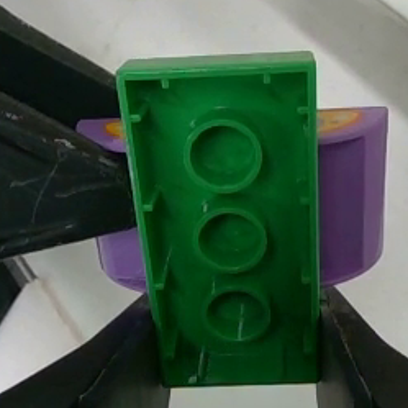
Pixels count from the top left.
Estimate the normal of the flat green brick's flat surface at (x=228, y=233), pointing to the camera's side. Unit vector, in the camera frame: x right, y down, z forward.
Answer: (-0.05, 0.35, -0.94)
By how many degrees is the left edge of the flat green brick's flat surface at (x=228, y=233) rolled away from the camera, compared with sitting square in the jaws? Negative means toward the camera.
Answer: -3
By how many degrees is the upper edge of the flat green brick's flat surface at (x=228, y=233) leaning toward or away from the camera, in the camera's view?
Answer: 23 deg toward
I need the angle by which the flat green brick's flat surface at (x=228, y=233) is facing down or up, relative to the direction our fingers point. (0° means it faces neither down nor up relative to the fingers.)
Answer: 28 deg up
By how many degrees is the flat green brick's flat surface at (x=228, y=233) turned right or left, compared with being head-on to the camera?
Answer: 1 deg left
